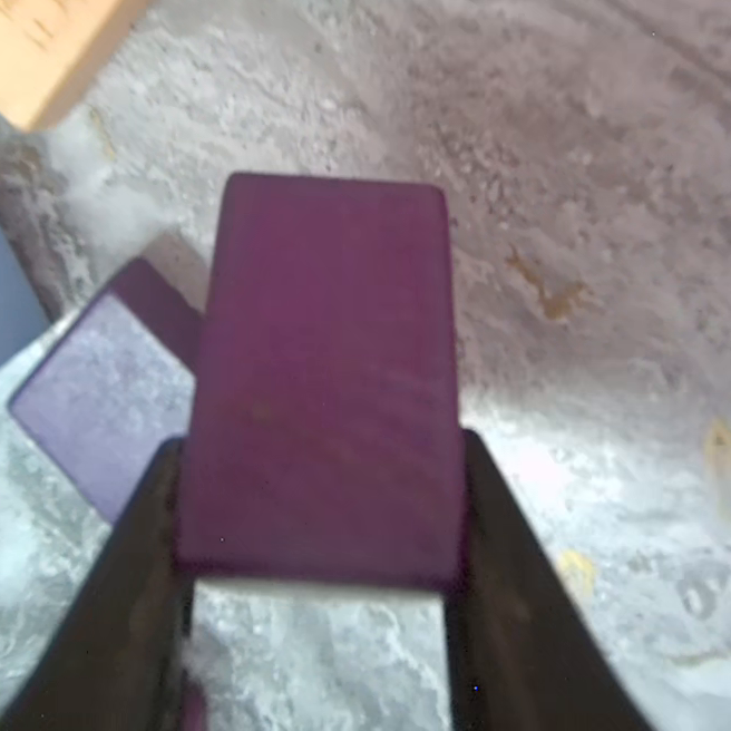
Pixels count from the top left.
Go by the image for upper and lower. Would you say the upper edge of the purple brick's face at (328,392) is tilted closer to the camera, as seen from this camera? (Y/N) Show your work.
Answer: Normal (right, down, forward): [0.08, -0.25, -0.96]
Result: N
